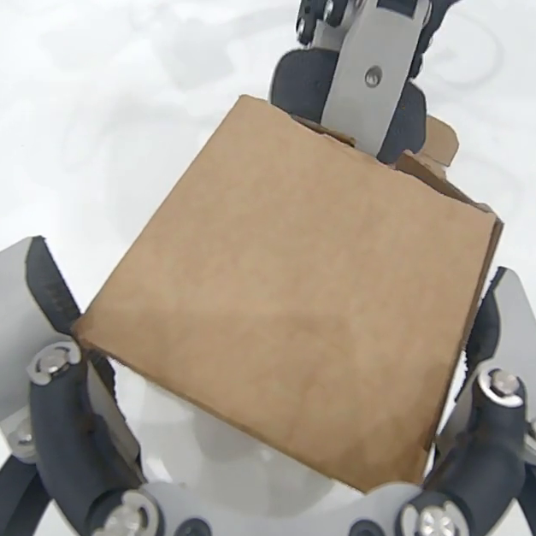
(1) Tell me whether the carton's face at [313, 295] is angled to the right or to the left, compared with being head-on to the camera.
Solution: to the right
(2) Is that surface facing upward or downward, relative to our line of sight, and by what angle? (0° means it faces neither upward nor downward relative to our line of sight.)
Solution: 18° upward
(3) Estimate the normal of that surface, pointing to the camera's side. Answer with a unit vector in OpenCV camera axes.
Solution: (0.12, -0.37, -0.92)
